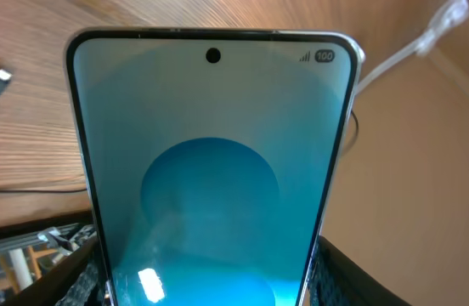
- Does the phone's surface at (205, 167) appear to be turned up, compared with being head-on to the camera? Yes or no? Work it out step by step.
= Normal (right, down, forward): (0.08, 0.39, -0.92)
Result: No
